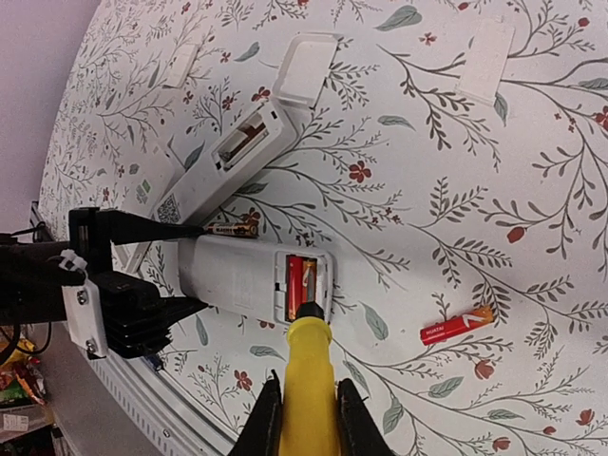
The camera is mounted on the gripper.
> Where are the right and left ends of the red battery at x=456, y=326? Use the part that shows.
x=492, y=312 and x=421, y=339
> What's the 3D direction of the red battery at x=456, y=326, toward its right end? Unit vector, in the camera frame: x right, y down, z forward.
(0.80, -0.41, -0.44)
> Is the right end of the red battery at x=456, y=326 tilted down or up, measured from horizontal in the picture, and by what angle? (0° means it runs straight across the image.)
21° up
